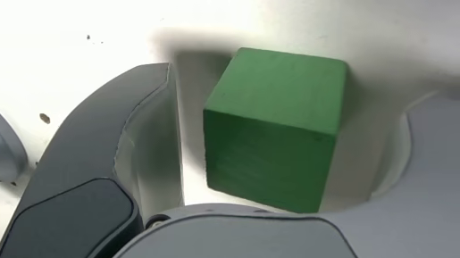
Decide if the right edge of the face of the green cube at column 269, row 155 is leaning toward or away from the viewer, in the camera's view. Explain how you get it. Normal (right, down, forward): x=-0.27, y=0.61, z=-0.75
Result: toward
